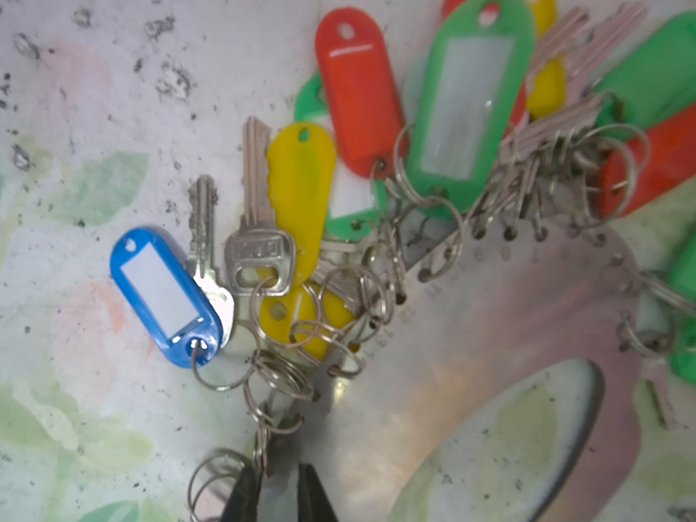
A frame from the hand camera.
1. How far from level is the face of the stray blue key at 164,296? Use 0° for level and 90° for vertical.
2°.
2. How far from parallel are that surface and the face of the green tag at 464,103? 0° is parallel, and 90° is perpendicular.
30°.
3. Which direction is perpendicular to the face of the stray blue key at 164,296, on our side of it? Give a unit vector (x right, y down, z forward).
(0.21, -0.02, -0.98)
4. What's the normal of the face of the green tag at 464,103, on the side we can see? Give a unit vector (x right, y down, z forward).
(-0.18, 0.32, -0.93)
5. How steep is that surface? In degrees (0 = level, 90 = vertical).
29°.
